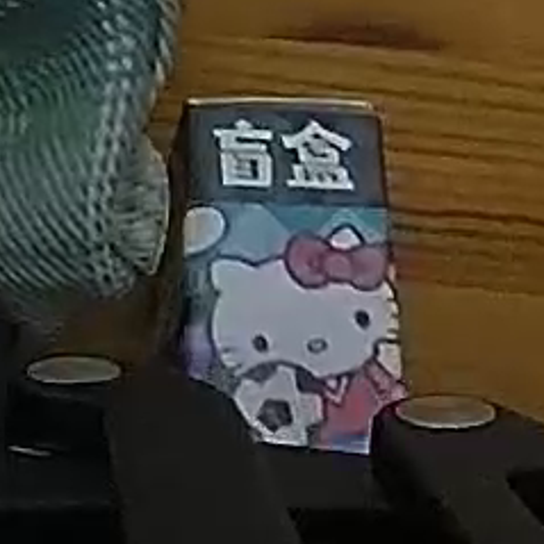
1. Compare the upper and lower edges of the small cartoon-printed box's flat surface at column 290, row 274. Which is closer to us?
the lower edge
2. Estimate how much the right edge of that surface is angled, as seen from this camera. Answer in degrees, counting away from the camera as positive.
13
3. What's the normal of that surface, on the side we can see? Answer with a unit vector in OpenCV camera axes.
[0.18, -0.50, -0.85]
